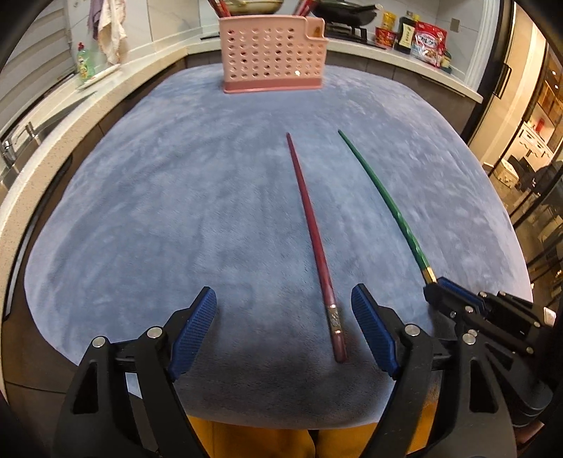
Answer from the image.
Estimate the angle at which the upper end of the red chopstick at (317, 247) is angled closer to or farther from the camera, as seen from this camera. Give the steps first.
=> Ends: upper (287, 133); lower (341, 363)
Axis, lower to upper (right, down, forward): x=-0.13, y=-0.84, z=0.53
Result: 35° farther
